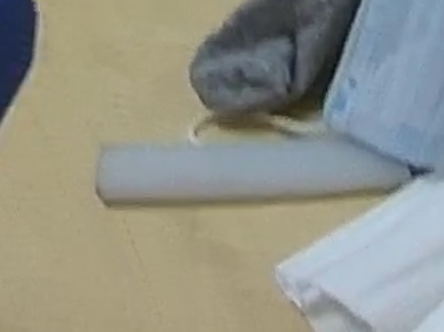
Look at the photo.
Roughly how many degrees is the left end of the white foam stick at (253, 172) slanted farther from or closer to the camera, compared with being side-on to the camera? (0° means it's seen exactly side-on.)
Farther by 7°.
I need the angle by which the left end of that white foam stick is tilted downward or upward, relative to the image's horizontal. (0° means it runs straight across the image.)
Down by 2°.
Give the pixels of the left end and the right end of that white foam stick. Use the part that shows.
(95, 172) and (410, 161)
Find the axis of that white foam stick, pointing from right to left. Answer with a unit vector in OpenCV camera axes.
x=-0.99, y=0.04, z=0.16
